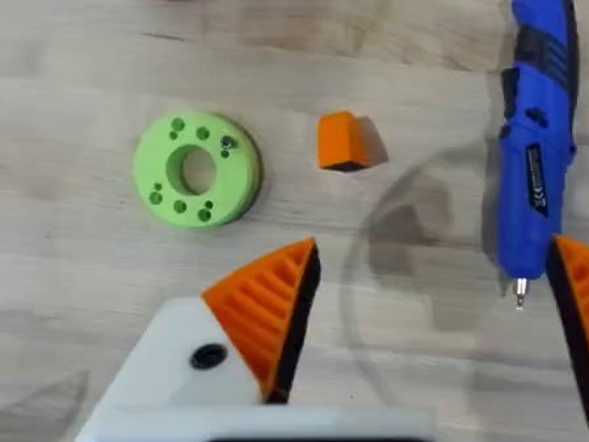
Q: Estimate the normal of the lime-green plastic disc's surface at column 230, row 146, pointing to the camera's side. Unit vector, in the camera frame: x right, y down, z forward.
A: (-0.28, 0.07, -0.96)
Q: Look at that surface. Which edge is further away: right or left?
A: Left
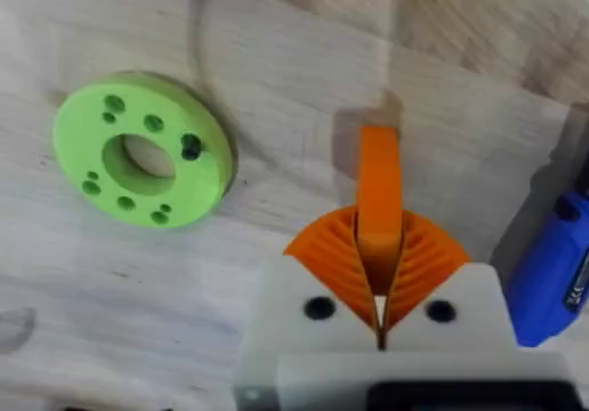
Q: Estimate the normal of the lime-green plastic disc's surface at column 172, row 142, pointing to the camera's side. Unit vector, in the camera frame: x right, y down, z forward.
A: (-0.16, 0.56, -0.81)
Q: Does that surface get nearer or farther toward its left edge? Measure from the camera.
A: Farther
